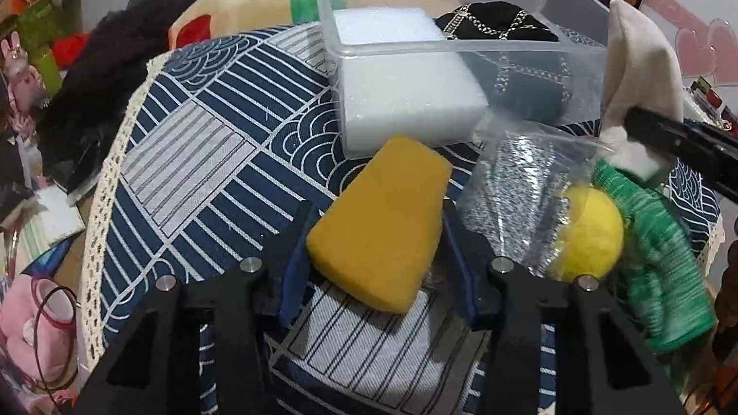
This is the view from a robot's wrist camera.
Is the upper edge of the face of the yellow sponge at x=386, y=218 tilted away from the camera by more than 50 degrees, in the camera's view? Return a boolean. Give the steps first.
Normal (right, down, forward): [0.16, -0.46, -0.87]
Result: False

